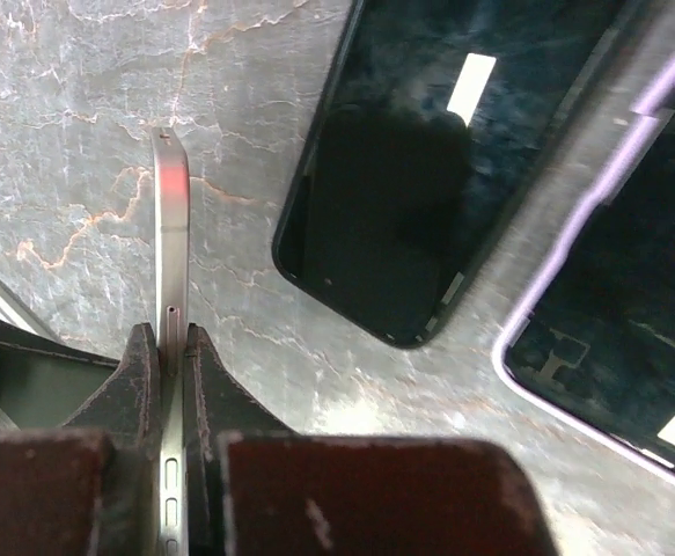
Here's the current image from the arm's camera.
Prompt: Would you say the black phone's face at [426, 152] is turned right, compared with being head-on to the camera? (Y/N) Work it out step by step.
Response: Normal (right, down, forward): (-0.48, 0.27, -0.84)
Result: N

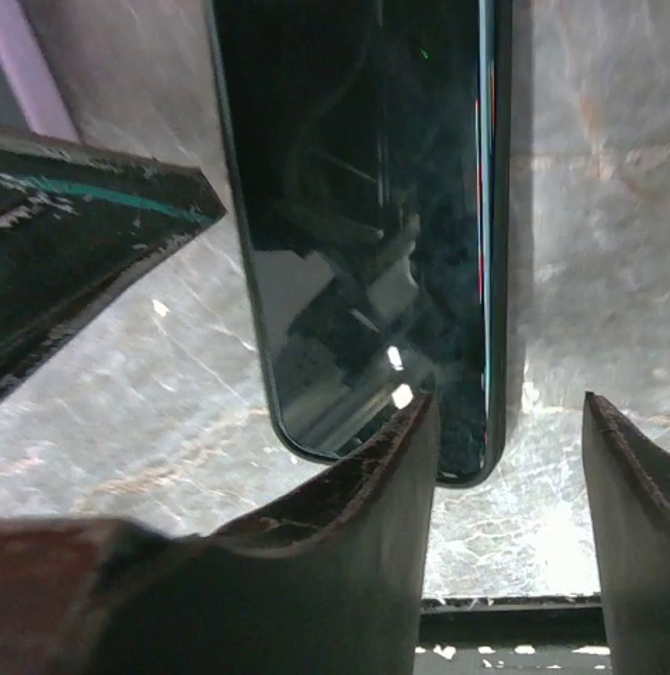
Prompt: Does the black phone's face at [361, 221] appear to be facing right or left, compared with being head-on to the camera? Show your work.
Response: Normal (right, down, forward): (-0.44, 0.34, -0.83)
Result: left

